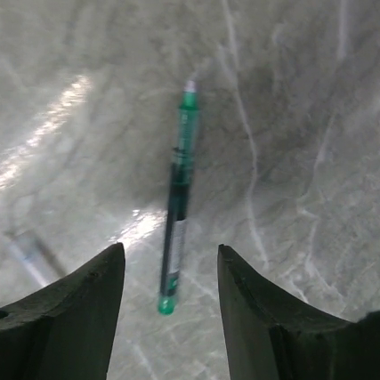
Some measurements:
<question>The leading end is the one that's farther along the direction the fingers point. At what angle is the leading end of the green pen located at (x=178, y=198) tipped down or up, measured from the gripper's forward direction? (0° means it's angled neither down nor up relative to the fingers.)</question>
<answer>up by 65°</answer>
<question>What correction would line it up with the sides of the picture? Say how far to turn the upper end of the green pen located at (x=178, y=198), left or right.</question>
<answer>turn it left by 7°</answer>
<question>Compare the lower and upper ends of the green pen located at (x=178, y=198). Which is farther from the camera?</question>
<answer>lower</answer>
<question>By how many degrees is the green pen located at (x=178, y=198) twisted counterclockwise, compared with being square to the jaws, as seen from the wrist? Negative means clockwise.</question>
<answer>-7</answer>
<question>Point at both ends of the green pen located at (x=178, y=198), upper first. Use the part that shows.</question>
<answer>(x=192, y=80) and (x=165, y=314)</answer>
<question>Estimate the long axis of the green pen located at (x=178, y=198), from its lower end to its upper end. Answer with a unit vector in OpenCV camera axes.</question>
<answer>[0.12, -0.92, -0.36]</answer>
